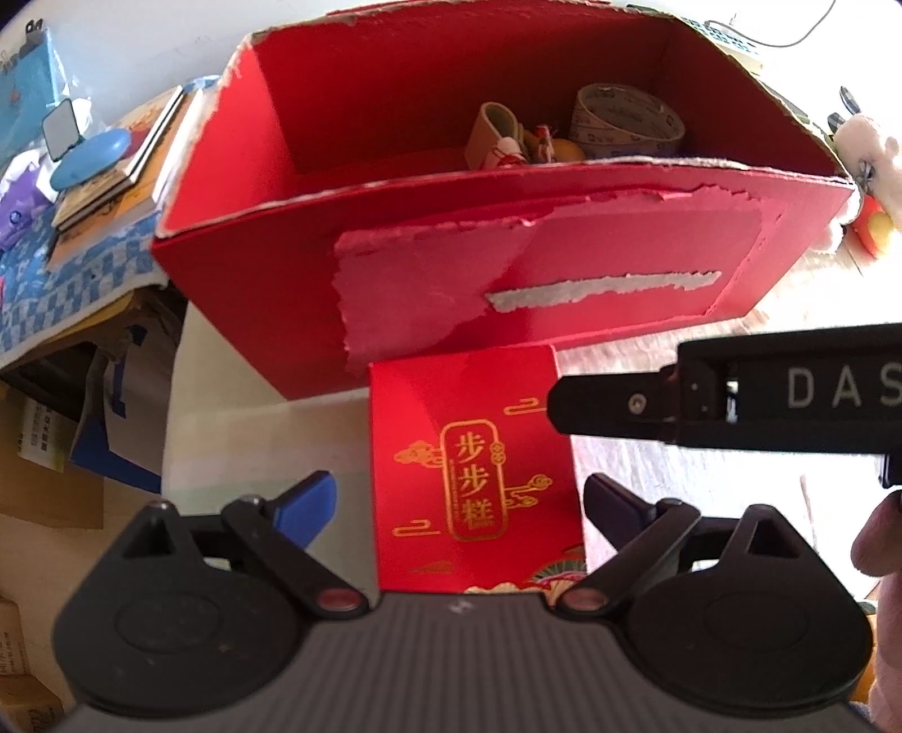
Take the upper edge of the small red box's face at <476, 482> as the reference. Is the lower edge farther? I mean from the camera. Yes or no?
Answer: No.
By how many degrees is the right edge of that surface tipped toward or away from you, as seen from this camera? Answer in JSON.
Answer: {"direction": "toward", "degrees": 1}
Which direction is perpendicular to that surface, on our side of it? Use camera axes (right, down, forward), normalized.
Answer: x=-0.07, y=-0.41, z=-0.91
